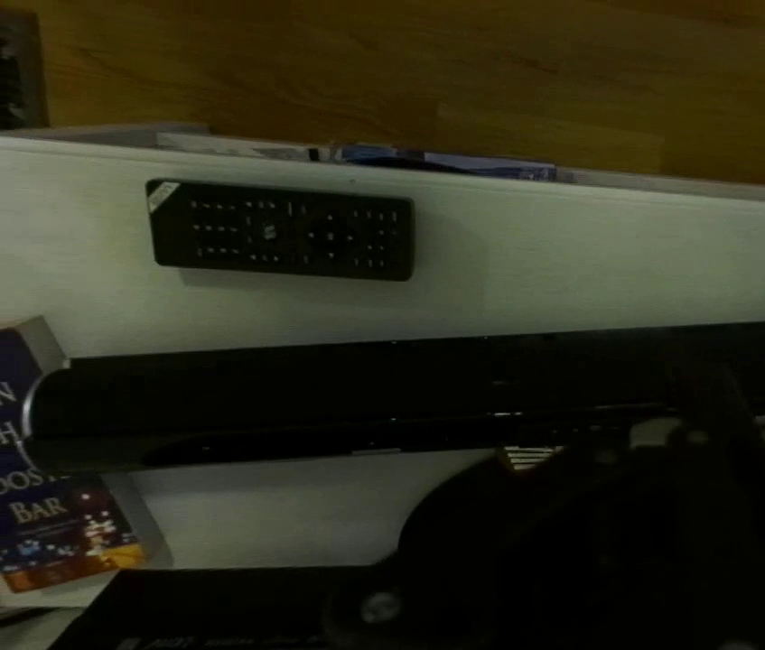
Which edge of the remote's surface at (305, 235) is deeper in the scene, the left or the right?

The left edge

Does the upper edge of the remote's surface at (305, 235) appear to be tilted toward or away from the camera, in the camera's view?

Toward the camera

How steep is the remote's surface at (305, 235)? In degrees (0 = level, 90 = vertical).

2 deg

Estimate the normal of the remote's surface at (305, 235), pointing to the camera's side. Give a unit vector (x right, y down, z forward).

x=-0.18, y=0.32, z=-0.93

